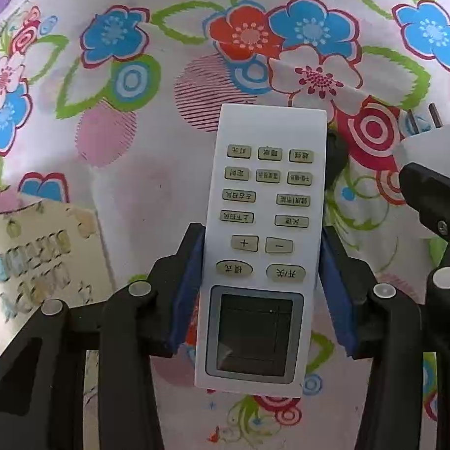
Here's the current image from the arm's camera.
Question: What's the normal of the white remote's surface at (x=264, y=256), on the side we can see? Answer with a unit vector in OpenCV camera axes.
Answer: x=-0.18, y=-0.03, z=-0.98

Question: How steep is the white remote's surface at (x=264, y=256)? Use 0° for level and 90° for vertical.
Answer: 3°.

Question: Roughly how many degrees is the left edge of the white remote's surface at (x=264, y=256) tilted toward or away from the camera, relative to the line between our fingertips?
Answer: 5° away.

